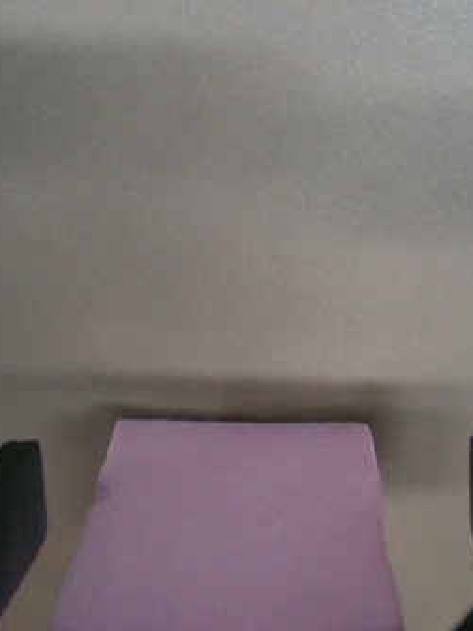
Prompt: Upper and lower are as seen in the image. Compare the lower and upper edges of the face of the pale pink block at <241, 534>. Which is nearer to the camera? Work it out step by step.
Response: Normal (right, down, forward): [0.00, -0.89, -0.46]
Result: lower

